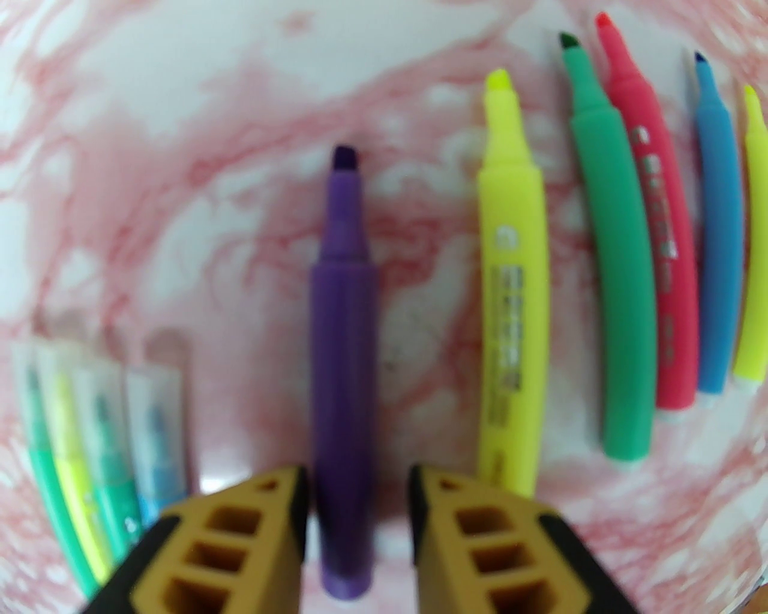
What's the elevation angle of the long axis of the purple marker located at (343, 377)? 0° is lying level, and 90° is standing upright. 2°.
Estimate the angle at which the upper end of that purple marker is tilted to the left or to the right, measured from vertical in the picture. 0°.
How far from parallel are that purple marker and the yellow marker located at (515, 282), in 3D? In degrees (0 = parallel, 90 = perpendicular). 1°.
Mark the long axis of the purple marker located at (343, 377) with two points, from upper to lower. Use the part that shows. (343, 145) and (347, 599)
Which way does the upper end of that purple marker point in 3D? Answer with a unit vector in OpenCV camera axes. x=0.00, y=-1.00, z=-0.06
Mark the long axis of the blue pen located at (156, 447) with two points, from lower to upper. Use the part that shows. (164, 528) and (154, 365)
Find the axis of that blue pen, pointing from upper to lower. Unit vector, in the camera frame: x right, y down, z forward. x=-0.05, y=1.00, z=-0.06
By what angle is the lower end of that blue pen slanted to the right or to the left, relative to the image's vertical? To the right by 4°.
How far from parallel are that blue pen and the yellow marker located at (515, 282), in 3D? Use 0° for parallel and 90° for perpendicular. 8°.
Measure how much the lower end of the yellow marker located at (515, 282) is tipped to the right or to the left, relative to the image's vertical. To the right by 1°.
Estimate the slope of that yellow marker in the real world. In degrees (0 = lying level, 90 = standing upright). 3°.
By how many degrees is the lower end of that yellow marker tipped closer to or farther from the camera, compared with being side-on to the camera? Farther from the camera by 1°.
